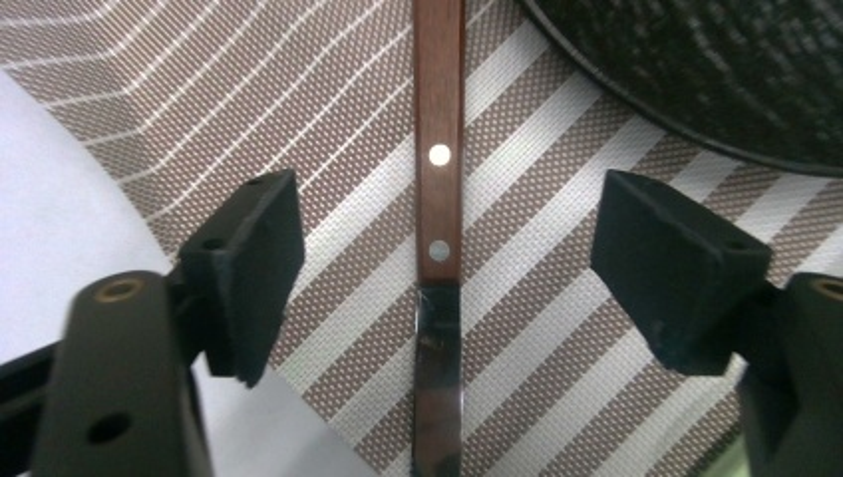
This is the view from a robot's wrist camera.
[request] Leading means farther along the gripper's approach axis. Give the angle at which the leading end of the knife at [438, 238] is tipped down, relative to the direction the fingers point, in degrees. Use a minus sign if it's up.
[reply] -73
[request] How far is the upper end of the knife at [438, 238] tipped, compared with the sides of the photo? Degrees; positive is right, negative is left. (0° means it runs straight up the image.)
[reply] 0
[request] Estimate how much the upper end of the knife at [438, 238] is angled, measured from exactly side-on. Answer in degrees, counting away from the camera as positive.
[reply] 0
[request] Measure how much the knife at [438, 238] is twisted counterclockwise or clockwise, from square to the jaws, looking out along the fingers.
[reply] 0°
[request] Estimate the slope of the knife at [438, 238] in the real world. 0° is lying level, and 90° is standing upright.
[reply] 2°
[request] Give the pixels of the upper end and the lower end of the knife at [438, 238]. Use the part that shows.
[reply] [438, 0] and [437, 475]
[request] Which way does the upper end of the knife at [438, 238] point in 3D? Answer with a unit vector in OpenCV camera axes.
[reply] [0.00, -1.00, 0.00]
